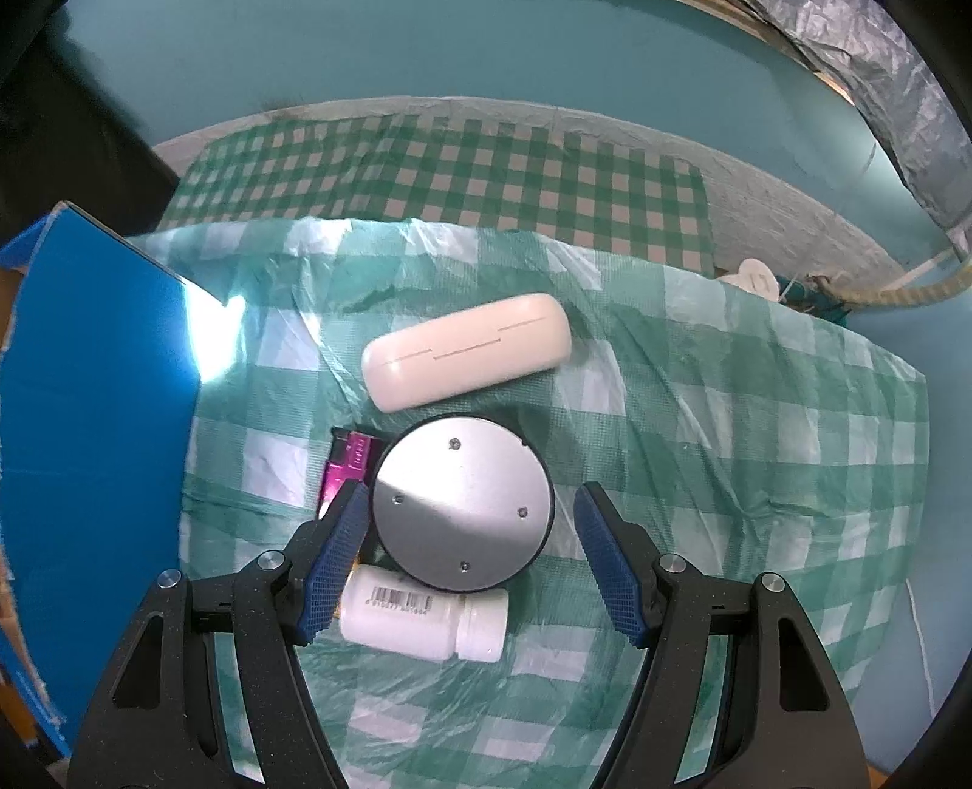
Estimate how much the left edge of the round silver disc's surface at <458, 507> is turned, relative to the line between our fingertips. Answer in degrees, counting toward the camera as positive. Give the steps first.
Normal (right, down, forward): [-0.02, -0.17, -0.99]
Line between the fingertips: [1.00, 0.00, 0.04]
Result: -4

